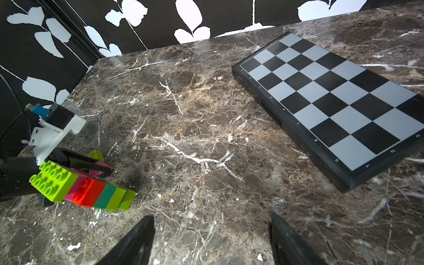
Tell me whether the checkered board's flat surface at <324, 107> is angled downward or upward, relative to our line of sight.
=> Up
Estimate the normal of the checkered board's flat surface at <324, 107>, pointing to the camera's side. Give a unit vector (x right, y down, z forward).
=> x=-0.30, y=-0.51, z=-0.80
